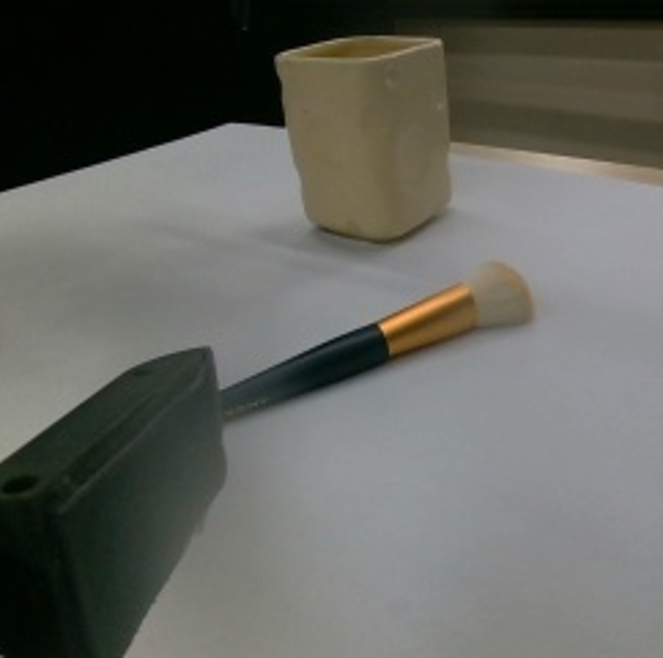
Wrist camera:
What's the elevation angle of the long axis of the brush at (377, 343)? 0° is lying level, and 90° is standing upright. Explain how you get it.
Ends: left (219, 406); right (526, 283)
Axis, right to left (right, down, forward): x=-0.92, y=0.36, z=-0.17
Up: x=-0.18, y=-0.83, z=-0.52
Result: 3°

